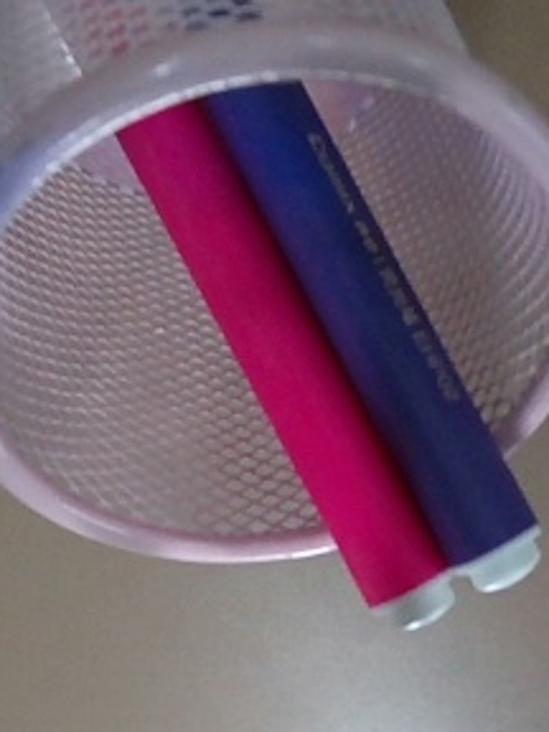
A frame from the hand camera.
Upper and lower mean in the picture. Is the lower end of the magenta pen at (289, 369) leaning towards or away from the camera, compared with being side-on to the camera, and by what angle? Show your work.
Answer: Ends: lower (411, 596); upper (150, 114)
Axis, upper to lower (right, down, forward): x=0.48, y=0.87, z=-0.09
Result: towards by 5°
